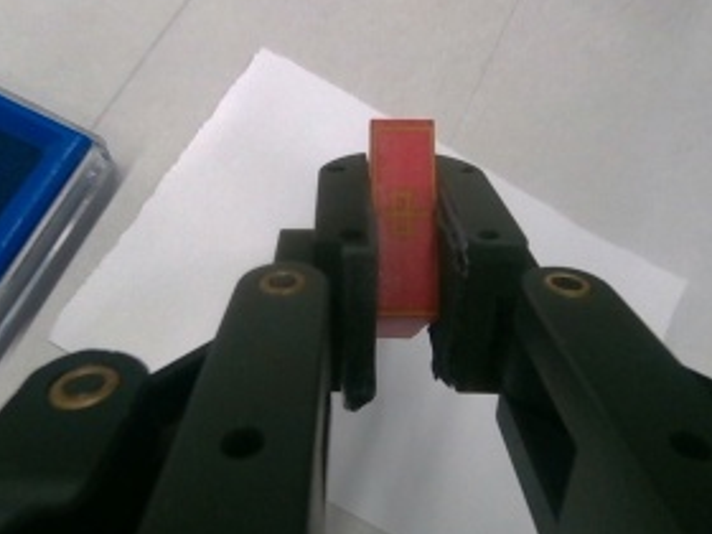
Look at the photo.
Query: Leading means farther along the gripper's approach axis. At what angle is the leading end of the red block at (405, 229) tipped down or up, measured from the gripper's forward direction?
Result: 64° up
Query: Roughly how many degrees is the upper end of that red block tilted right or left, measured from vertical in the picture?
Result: 3° left
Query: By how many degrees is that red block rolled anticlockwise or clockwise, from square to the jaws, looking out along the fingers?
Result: 2° anticlockwise
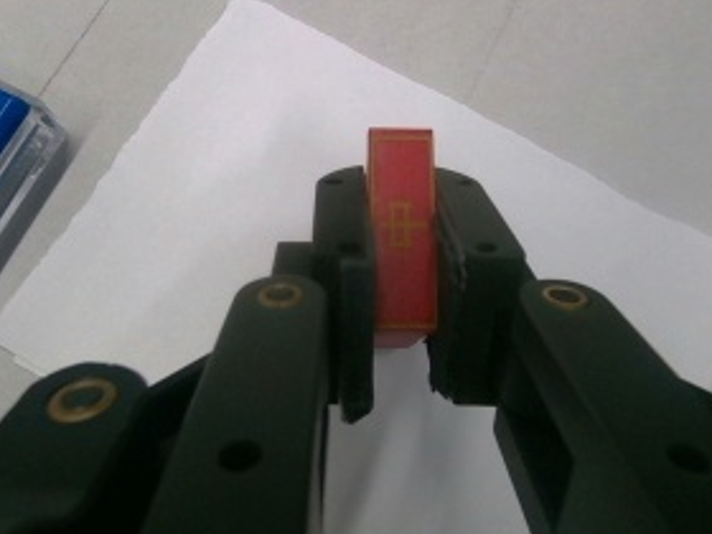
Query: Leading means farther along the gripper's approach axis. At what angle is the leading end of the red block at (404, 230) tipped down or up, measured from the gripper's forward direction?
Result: 73° up
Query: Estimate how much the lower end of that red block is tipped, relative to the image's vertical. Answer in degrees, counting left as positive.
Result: -4
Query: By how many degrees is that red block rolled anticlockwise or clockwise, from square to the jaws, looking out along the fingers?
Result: 5° anticlockwise
